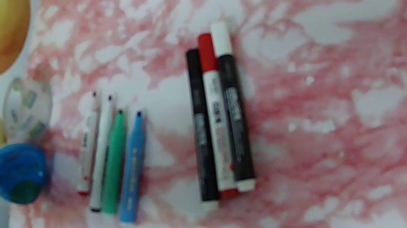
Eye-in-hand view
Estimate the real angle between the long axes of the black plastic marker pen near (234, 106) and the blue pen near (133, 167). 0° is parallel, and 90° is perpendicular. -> 19 degrees.
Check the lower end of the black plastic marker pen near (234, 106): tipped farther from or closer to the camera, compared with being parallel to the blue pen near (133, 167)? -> Closer.
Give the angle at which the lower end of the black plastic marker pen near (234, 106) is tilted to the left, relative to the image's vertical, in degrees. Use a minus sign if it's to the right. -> -10
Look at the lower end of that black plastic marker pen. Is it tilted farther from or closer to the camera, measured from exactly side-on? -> Closer.
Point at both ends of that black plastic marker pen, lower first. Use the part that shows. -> (247, 191) and (218, 22)
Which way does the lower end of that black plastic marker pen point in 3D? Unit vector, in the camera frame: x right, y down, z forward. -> [0.14, 0.95, -0.29]
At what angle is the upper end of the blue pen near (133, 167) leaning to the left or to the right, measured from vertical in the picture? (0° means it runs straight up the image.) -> 7 degrees right.
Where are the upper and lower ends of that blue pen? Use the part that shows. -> (140, 111) and (126, 222)
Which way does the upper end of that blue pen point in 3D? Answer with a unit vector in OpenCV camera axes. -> [0.10, -0.99, 0.08]
